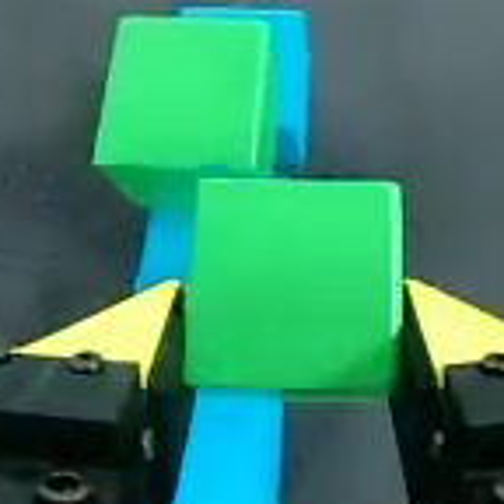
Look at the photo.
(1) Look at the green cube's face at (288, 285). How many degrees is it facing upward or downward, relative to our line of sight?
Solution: 9 deg up.
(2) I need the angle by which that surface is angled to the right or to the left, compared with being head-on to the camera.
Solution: 3 deg left.
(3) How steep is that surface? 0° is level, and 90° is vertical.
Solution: 2 deg.
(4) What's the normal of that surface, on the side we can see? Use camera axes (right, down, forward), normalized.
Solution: (-0.10, -0.20, -0.98)
